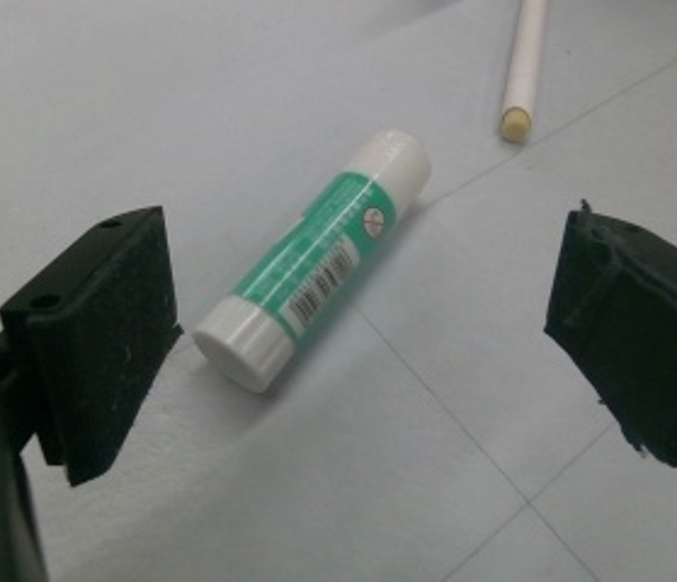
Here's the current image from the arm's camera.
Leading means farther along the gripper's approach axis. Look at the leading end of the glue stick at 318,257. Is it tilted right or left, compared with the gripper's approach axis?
Right.
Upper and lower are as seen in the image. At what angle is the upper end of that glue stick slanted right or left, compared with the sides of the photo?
40° right.
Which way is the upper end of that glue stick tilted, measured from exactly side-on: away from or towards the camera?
Away.
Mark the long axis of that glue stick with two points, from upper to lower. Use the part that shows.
415,140 and 222,372
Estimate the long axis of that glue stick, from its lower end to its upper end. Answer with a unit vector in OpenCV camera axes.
x=0.54, y=-0.70, z=0.46
